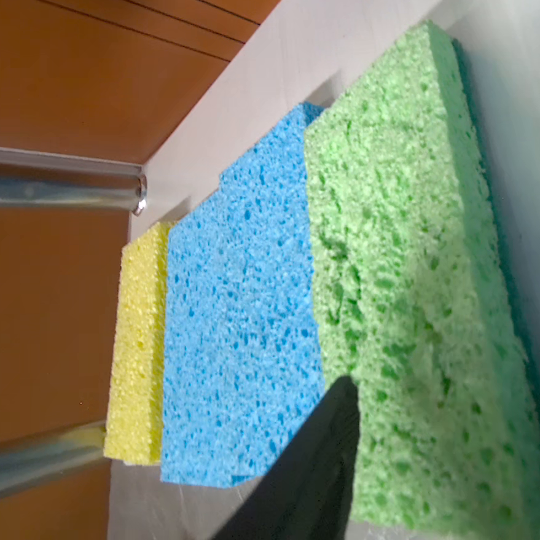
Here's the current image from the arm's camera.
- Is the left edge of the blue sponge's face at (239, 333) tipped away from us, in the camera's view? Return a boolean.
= True
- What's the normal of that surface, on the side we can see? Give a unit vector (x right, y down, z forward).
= [-0.90, 0.02, -0.44]
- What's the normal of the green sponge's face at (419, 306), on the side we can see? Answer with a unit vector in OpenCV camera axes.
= [-0.90, 0.01, -0.43]
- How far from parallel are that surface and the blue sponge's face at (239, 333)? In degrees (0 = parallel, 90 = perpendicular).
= 1°
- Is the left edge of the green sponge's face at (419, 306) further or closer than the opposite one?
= Further
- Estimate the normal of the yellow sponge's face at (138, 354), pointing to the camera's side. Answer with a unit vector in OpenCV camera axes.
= [-0.88, 0.00, -0.47]
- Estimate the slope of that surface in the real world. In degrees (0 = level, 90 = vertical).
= 1°
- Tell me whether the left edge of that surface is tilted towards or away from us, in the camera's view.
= Away
